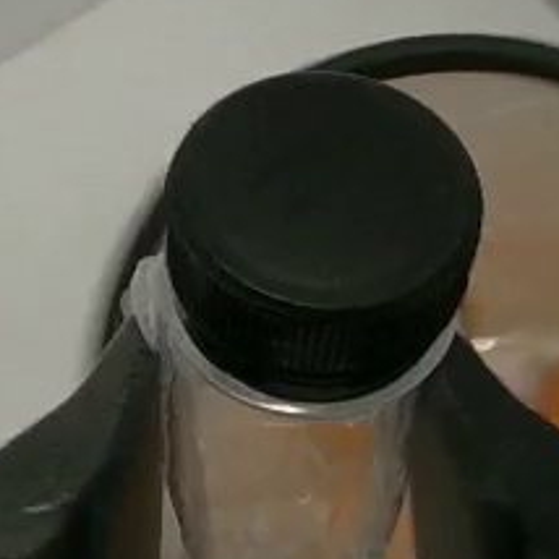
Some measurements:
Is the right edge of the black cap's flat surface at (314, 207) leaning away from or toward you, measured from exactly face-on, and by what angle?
away from me by 3°
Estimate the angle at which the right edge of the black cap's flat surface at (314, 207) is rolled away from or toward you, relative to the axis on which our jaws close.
away from me by 2°
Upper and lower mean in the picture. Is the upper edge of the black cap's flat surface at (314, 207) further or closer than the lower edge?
further
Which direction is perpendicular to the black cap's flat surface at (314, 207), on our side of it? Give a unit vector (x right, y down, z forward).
x=0.01, y=-0.50, z=-0.86
